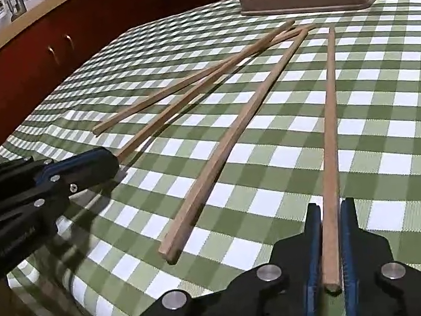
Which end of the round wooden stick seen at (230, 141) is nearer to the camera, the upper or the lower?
The lower end.
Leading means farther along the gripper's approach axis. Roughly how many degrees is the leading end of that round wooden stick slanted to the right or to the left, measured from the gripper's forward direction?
14 degrees to the right.
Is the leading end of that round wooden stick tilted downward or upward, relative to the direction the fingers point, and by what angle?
28 degrees upward.
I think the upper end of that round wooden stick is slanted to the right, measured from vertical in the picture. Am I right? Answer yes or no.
Yes.
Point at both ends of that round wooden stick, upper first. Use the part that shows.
(307, 27) and (163, 259)
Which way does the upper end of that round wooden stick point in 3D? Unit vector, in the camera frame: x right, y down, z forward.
(0.46, -0.71, 0.54)
